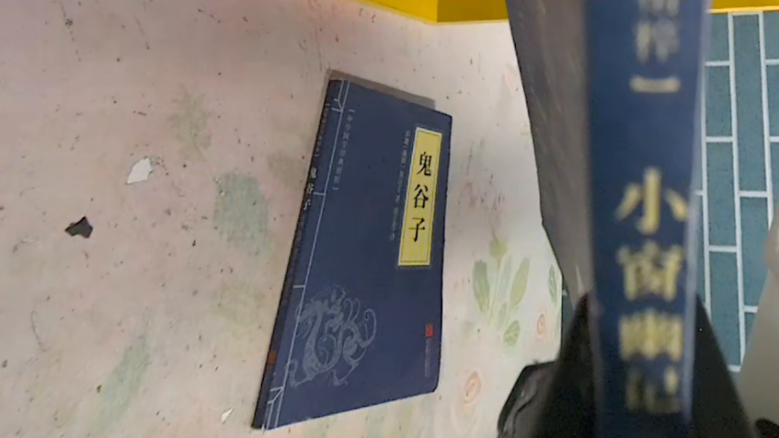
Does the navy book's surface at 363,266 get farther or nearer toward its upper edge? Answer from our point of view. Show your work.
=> Normal (right, down, forward): (0.78, 0.11, -0.62)
Result: Nearer.
